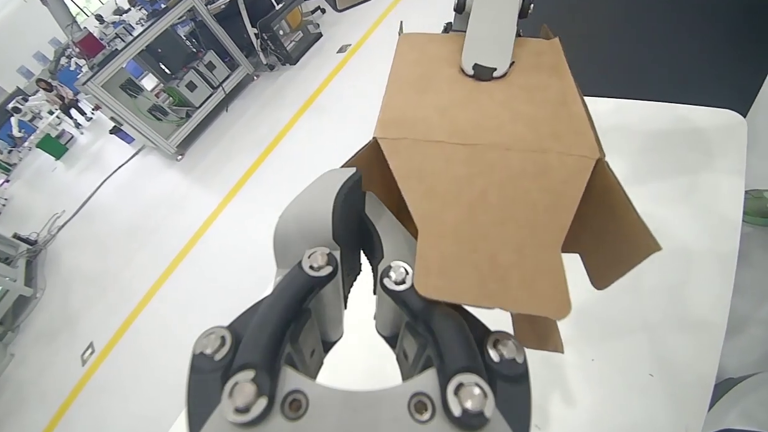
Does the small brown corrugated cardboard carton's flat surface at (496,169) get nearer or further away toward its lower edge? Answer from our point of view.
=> Nearer.
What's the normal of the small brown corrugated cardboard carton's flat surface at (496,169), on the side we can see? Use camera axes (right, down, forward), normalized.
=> [-0.06, -0.41, -0.91]
